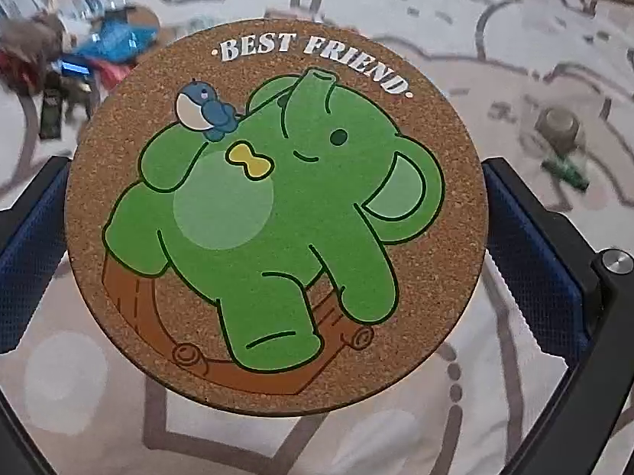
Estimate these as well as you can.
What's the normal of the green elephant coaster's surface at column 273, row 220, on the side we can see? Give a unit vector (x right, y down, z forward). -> [0.07, -0.17, -0.98]
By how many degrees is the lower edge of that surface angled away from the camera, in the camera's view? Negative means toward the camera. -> -12
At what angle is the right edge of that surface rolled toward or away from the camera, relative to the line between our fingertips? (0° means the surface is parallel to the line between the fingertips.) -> 0°
